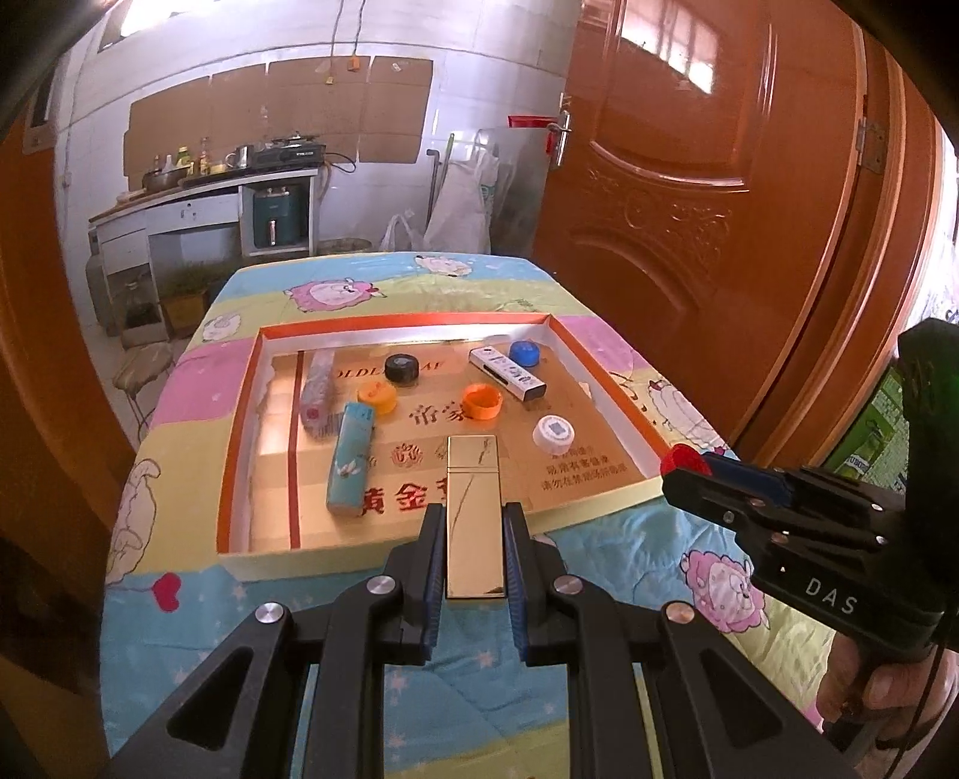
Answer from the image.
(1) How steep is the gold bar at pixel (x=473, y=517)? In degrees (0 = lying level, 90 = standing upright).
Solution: 7 degrees
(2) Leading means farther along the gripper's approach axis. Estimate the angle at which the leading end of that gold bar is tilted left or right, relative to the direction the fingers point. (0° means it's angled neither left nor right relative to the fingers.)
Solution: Left by 1 degree
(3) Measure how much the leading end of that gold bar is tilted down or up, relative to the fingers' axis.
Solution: Up by 33 degrees
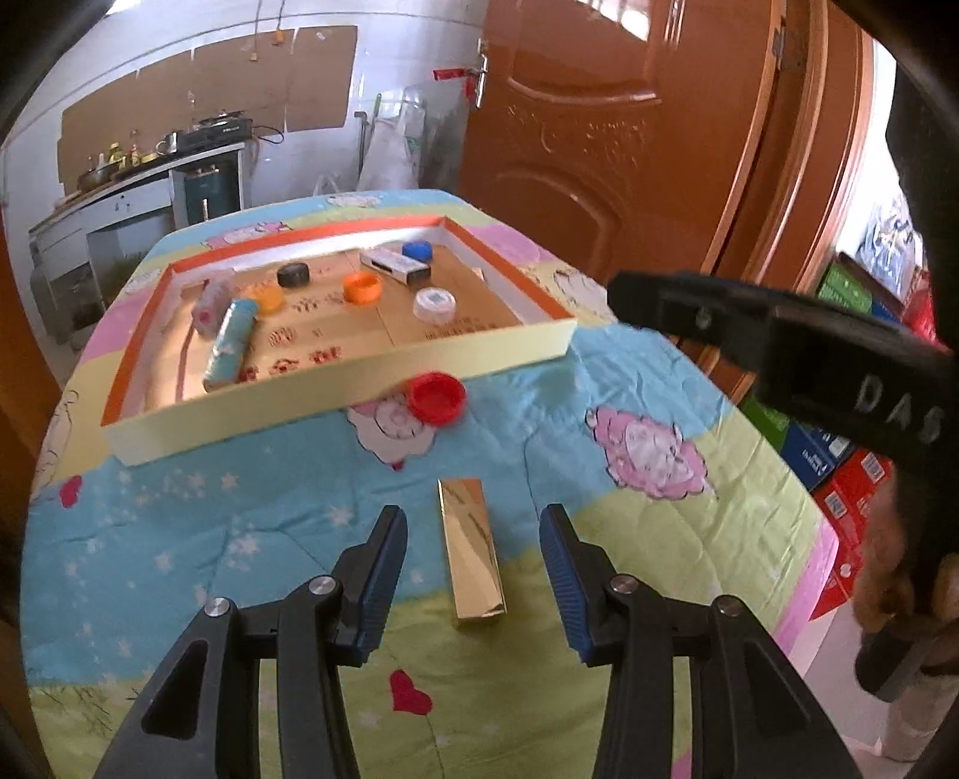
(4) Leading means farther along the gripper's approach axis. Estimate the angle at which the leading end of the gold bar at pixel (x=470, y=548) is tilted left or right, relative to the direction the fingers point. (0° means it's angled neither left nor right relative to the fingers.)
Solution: Left by 12 degrees
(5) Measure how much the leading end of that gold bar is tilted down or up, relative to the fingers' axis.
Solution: Up by 33 degrees
